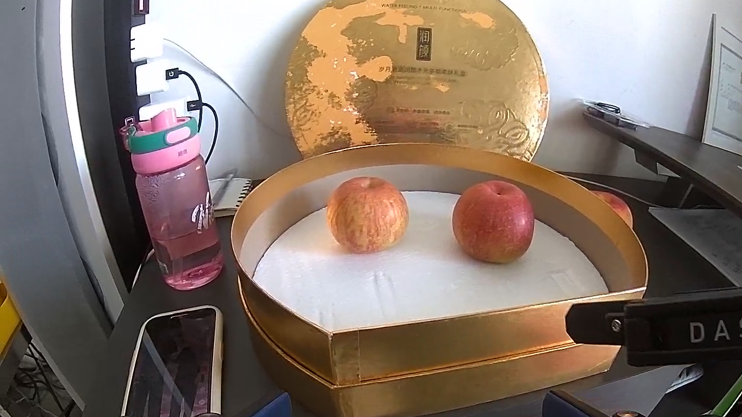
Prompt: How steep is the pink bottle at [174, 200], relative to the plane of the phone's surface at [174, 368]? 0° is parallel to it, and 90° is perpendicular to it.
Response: 89°

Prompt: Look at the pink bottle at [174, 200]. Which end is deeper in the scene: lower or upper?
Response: lower

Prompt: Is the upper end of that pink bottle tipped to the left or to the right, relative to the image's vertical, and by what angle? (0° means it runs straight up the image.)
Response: 11° left

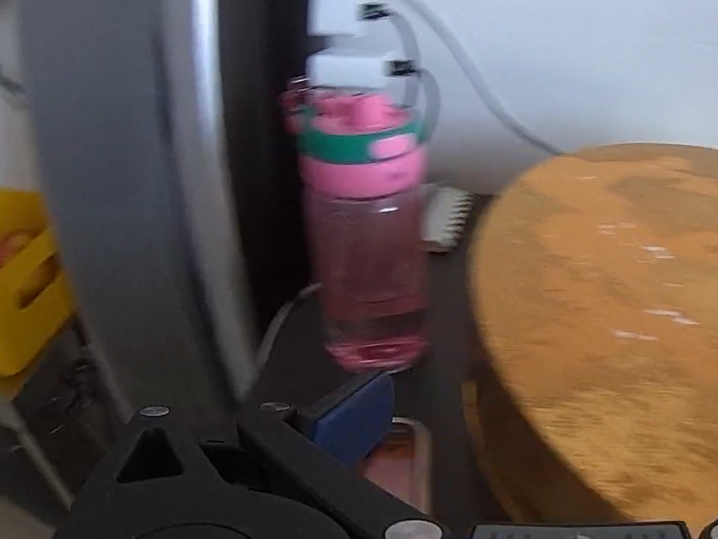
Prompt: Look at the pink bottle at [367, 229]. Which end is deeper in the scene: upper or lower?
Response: lower

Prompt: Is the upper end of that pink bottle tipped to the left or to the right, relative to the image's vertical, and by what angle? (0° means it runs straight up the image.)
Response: 4° left

